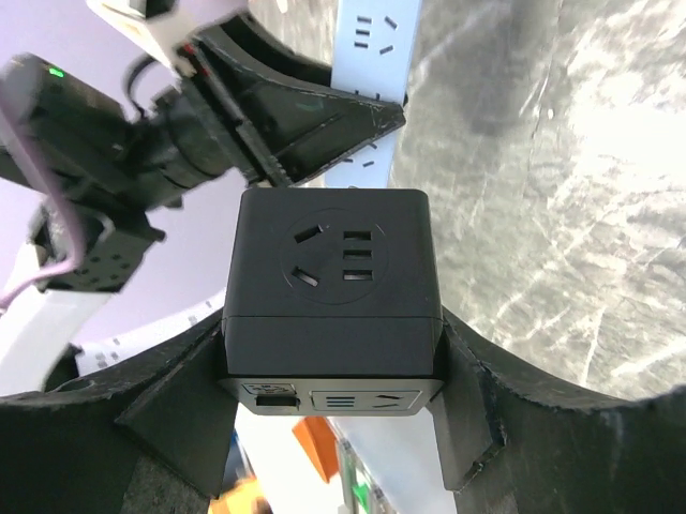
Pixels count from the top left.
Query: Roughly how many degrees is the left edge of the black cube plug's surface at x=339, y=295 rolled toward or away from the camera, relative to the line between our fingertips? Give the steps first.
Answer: Normal (right, down, forward): x=0.01, y=-0.46, z=-0.89
Line between the fingertips: x=1.00, y=0.00, z=-0.03
Result: 2 degrees toward the camera.
